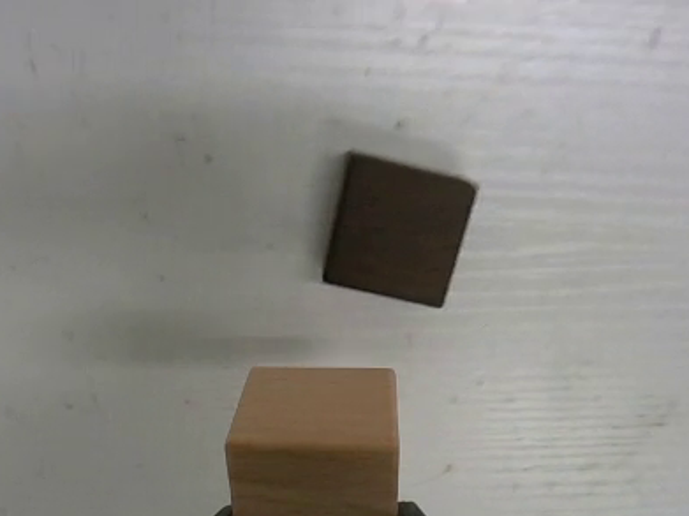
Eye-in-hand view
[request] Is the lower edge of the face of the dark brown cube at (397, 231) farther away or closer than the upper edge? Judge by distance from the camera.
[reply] farther away
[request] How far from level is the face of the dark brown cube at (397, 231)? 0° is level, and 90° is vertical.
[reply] 1°
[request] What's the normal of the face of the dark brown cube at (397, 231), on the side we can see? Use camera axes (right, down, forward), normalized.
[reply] (0.06, 0.19, -0.98)
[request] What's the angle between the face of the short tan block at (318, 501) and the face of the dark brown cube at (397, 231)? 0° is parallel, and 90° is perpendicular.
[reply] 7°
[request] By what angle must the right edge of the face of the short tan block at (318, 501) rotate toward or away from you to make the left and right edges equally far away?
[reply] turn it 5° away from me
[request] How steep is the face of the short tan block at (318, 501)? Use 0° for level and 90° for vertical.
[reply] 5°
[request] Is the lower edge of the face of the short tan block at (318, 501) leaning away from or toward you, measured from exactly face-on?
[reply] away
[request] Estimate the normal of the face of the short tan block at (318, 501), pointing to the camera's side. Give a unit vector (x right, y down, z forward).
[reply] (-0.05, 0.23, -0.97)
